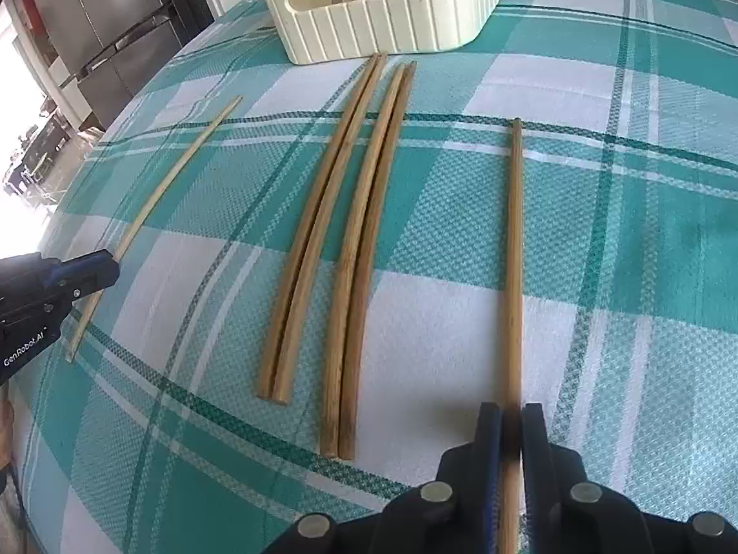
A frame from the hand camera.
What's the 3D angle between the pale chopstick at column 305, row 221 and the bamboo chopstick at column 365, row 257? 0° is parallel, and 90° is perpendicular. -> 2 deg
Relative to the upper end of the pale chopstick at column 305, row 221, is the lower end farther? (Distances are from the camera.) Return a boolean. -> false
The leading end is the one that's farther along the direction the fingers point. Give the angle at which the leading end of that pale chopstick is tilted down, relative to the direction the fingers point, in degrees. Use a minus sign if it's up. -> -50
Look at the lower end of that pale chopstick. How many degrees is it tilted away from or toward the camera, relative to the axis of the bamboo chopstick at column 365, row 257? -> away from the camera by 1 deg
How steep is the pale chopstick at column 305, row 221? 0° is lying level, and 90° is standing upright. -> 0 deg
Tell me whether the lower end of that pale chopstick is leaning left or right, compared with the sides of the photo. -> left
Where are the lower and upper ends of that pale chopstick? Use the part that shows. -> column 264, row 398 and column 376, row 55
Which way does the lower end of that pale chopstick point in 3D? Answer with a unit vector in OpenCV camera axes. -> (-0.15, 0.87, -0.47)
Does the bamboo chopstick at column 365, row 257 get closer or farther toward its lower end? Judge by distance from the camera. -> closer
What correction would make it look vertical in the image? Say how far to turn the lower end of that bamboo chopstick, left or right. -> turn it right by 10 deg
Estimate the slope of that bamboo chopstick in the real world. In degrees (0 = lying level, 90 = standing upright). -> 0 deg
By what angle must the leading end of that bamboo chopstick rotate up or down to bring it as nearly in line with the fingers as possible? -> turn it down by 50 deg
